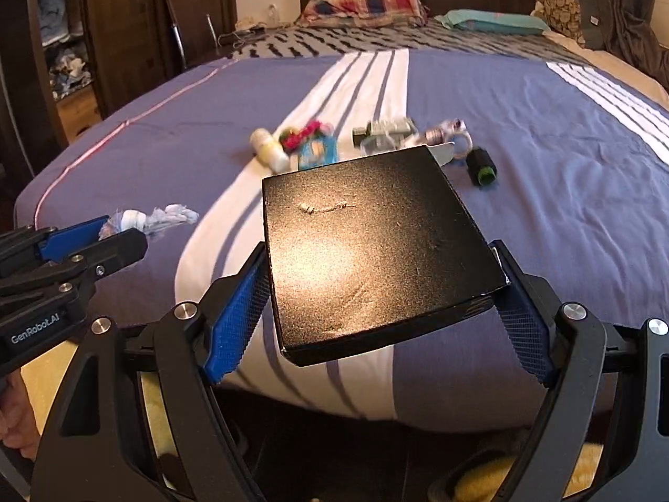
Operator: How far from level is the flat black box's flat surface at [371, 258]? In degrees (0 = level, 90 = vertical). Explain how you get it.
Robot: Normal (right, down, forward): x=-0.13, y=-0.54, z=-0.83
Up: x=-0.11, y=-0.70, z=-0.71
Result: 11°
